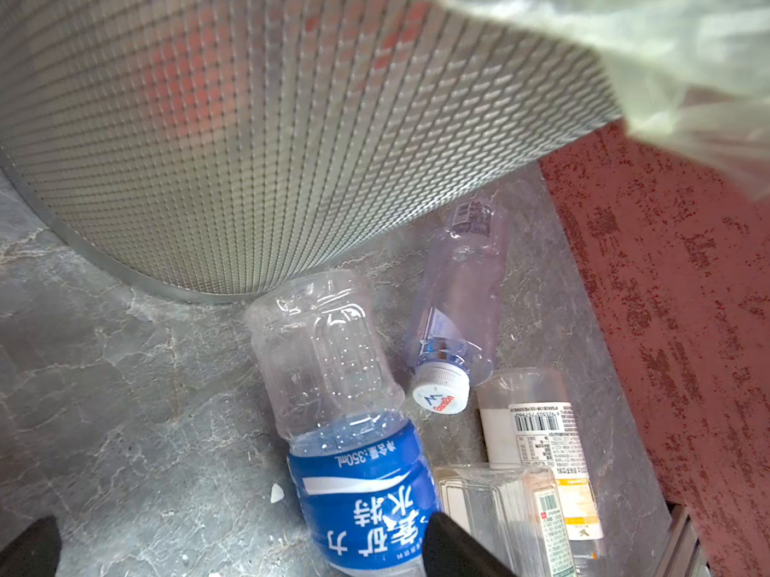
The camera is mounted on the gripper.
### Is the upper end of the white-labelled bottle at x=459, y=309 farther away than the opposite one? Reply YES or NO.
YES

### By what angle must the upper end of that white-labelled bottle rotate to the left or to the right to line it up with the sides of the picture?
Turn it left by 14 degrees

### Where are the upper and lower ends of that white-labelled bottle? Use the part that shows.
x=485, y=198 and x=434, y=411

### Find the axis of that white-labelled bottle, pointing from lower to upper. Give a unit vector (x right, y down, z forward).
x=0.25, y=-0.73, z=0.63

